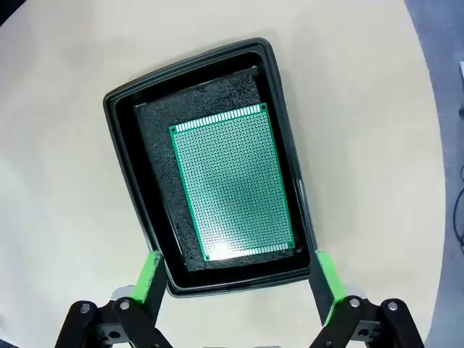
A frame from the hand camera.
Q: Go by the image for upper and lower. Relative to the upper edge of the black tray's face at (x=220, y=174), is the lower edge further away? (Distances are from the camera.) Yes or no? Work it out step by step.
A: Normal (right, down, forward): x=-0.17, y=0.20, z=-0.96
Result: Yes
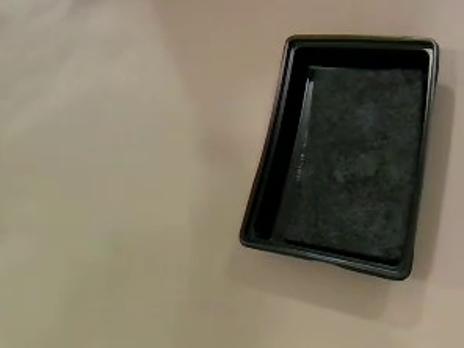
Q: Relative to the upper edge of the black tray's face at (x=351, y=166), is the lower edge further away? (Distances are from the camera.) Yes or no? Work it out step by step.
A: Normal (right, down, forward): x=-0.43, y=-0.43, z=-0.80
Result: No
